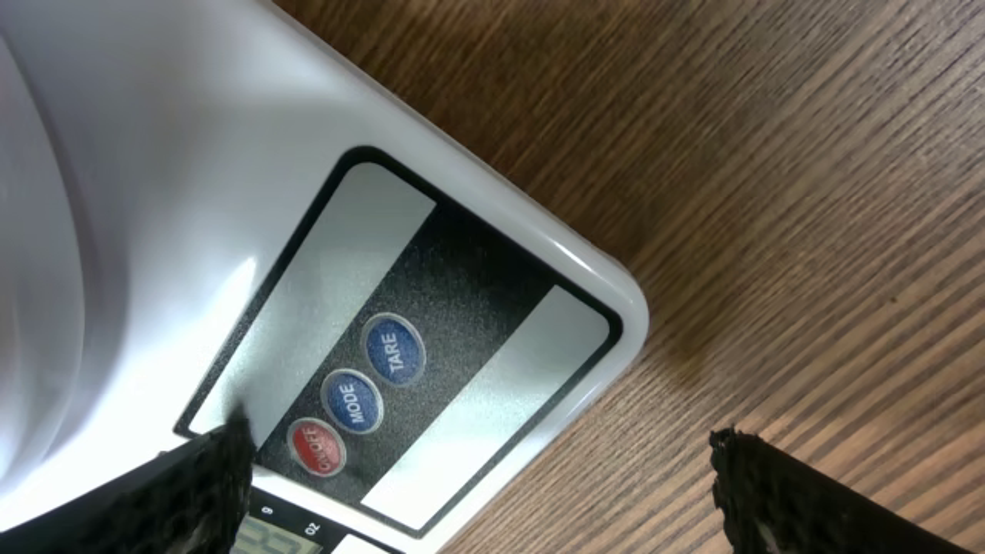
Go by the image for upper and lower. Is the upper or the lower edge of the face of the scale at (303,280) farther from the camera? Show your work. Normal (right, down, forward): x=0.04, y=0.41, z=-0.91
Result: lower
